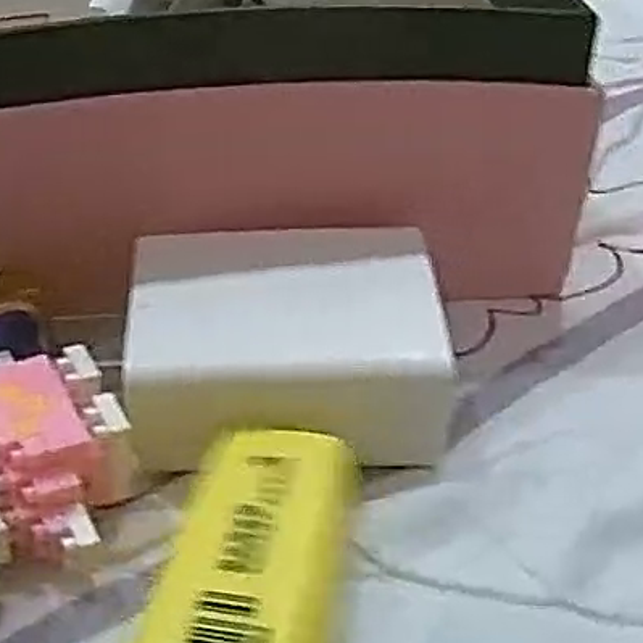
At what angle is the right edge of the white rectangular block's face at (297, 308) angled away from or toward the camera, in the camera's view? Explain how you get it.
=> Normal (right, down, forward): x=0.02, y=-0.76, z=-0.65
Result: 0 degrees
